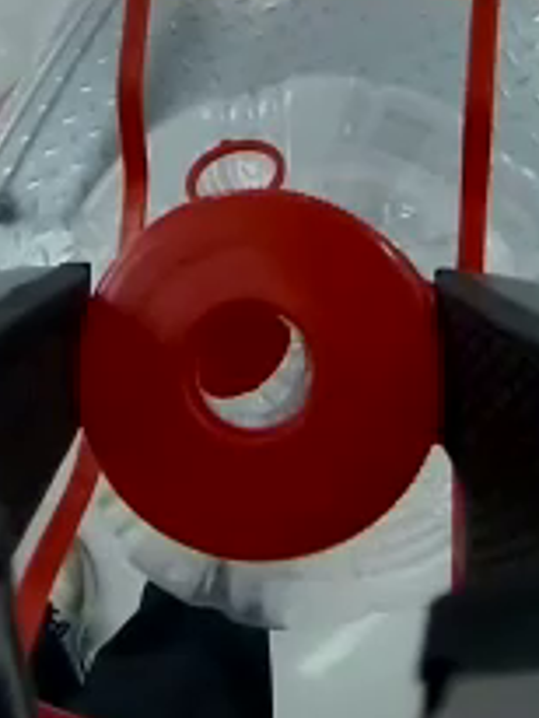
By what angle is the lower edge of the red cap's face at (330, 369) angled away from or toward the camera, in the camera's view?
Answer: 17° away from the camera
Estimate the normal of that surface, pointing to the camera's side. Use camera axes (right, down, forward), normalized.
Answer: (-0.10, 0.27, -0.96)
